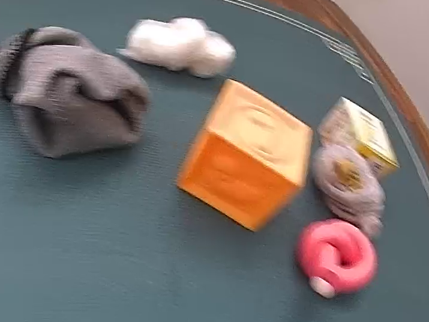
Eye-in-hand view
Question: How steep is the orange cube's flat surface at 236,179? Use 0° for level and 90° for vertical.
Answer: 89°

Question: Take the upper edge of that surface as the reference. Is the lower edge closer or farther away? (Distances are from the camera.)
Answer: Farther away

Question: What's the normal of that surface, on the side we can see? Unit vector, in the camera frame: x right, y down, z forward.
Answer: (-0.28, 0.63, -0.72)

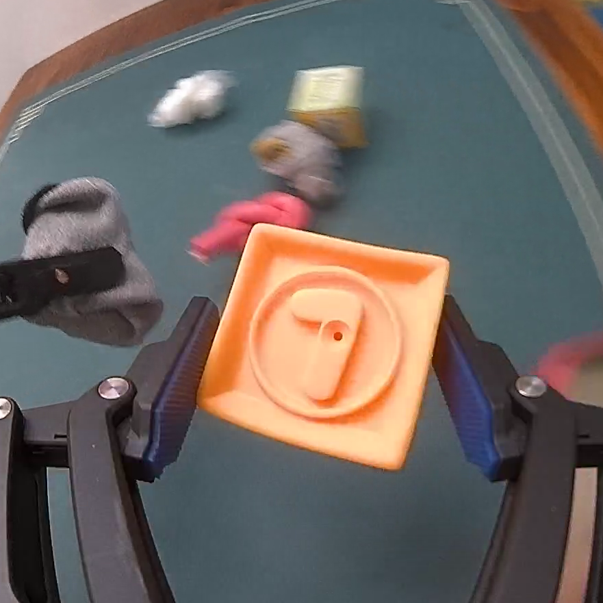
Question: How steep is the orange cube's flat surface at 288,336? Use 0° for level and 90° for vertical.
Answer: 10°

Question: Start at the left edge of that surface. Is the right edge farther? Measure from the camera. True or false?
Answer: False

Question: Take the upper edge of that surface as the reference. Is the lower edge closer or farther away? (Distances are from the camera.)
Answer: Closer

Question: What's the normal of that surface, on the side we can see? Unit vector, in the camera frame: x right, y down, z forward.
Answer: (-0.20, -0.23, -0.95)

